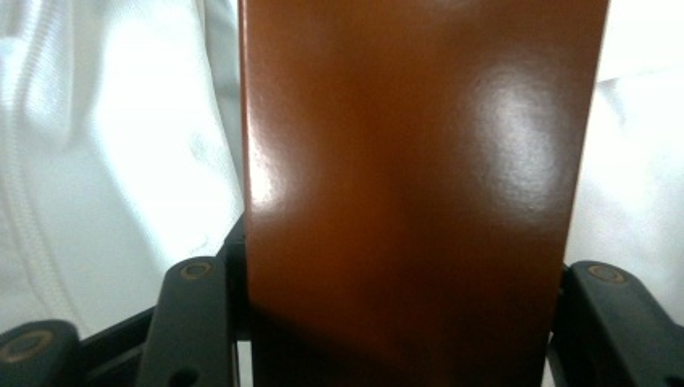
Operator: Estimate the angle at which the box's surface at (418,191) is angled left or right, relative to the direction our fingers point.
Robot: 3 deg left
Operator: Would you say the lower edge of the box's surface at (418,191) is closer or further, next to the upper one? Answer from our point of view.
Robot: Further
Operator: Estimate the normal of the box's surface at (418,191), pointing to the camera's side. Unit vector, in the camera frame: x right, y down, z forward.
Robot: [-0.05, 0.21, -0.98]
